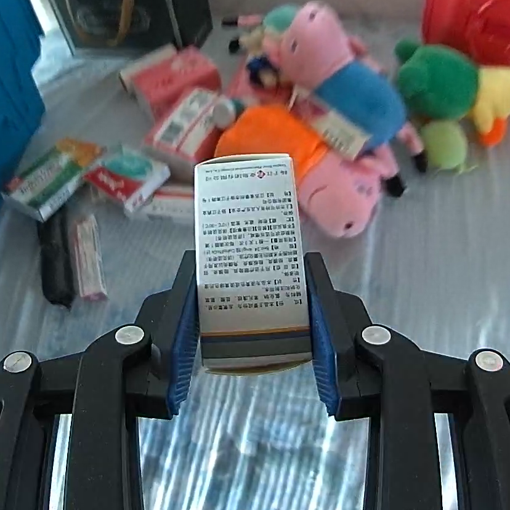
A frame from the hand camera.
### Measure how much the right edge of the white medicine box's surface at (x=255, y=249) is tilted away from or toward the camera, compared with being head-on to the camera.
0 degrees

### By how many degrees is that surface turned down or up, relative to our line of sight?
up by 10 degrees

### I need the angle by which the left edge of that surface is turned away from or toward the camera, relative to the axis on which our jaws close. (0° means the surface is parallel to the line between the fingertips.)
away by 1 degree

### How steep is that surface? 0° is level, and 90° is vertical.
16 degrees

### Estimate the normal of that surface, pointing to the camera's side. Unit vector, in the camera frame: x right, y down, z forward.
x=0.00, y=-0.15, z=-0.99

